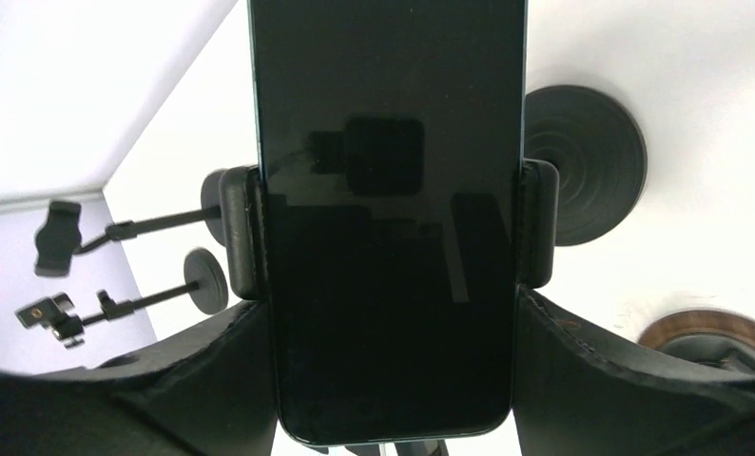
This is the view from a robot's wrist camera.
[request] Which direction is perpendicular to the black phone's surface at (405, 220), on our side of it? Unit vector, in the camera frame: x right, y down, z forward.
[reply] (0.00, 0.15, -0.99)
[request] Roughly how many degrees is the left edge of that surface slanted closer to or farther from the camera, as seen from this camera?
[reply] closer to the camera by 4 degrees
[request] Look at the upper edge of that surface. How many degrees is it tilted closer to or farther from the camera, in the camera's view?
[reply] closer to the camera by 7 degrees
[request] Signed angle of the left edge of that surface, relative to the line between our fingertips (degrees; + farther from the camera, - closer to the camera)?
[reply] -3
